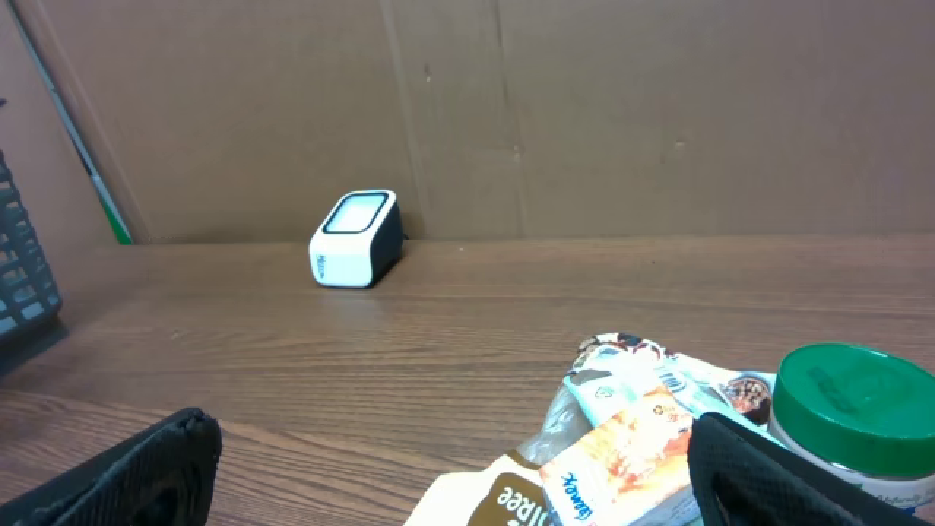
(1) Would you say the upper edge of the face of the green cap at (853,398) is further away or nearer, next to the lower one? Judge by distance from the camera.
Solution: Further away
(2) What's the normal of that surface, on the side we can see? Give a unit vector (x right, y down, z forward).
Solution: (-0.17, -0.88, -0.44)
